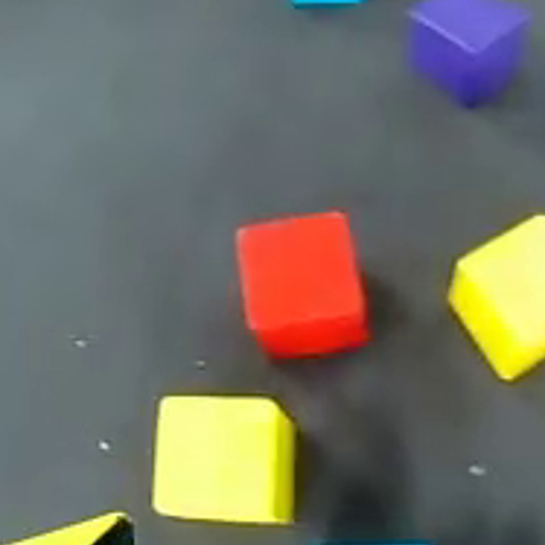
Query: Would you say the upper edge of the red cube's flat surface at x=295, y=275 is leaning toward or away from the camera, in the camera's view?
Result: Away from the camera.
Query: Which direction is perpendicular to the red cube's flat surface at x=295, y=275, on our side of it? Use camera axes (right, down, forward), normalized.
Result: [-0.17, -0.40, -0.90]
